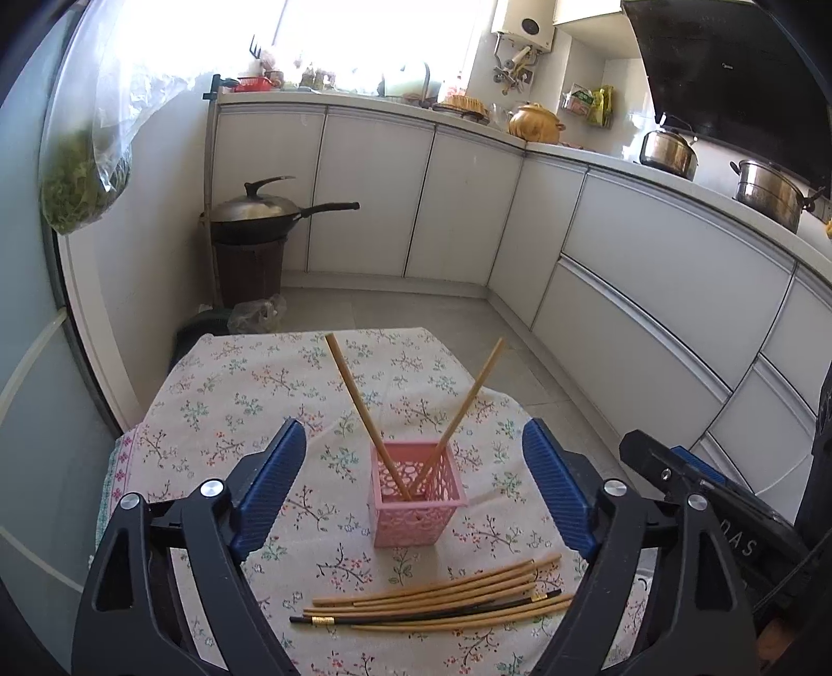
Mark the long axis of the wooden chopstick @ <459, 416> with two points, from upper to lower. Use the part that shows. <503, 338> and <411, 491>
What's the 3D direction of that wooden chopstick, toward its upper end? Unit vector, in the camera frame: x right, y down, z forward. (0.51, -0.85, 0.08)
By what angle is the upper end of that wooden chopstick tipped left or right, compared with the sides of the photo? Right by 31 degrees.
